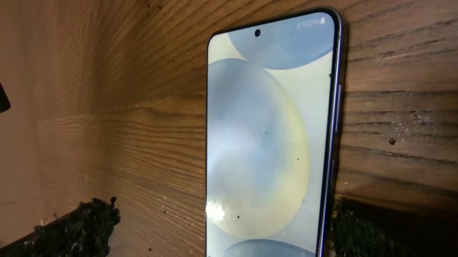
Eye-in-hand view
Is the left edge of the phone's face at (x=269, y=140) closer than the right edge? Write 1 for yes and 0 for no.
0

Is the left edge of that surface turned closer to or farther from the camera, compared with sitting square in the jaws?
farther

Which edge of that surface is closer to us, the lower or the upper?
upper

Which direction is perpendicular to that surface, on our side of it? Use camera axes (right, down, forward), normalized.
(-0.69, 0.09, -0.72)

